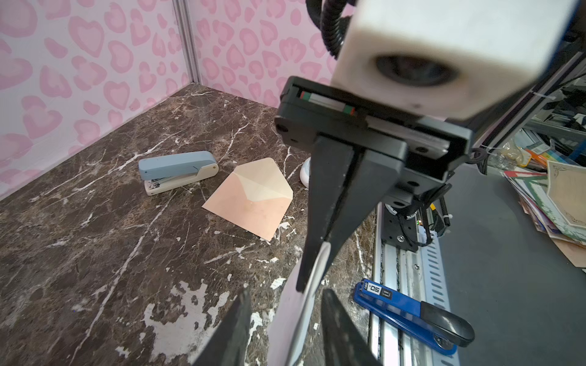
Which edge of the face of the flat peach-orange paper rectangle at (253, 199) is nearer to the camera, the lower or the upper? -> lower
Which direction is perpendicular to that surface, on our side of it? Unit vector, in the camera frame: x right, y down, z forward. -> (0.13, -0.67, -0.73)
